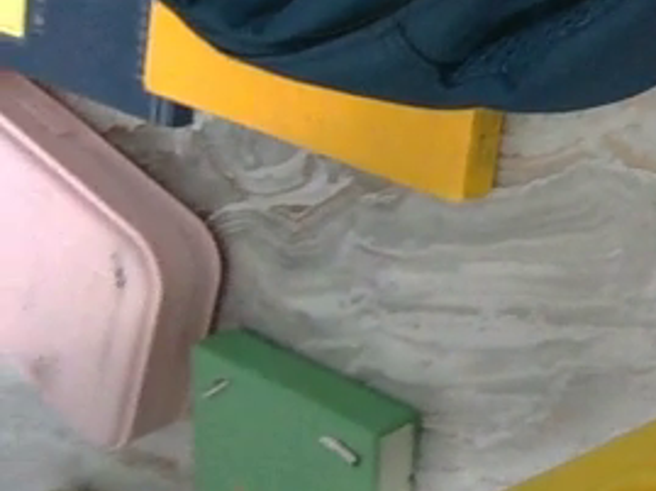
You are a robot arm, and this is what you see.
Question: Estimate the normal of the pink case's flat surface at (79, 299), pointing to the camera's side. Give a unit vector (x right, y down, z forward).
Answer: (-0.76, 0.22, -0.61)

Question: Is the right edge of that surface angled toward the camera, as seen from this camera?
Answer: yes

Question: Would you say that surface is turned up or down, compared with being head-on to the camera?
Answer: down

